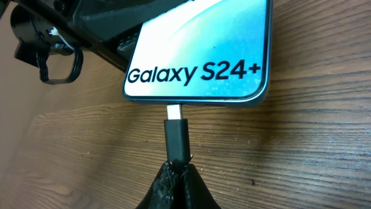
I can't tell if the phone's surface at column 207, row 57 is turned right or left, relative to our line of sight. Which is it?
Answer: left
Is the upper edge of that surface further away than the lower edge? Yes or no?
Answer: yes
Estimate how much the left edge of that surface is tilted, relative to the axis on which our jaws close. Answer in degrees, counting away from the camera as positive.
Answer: 24
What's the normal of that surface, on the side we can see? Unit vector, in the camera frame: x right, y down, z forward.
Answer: [-0.40, -0.32, -0.86]
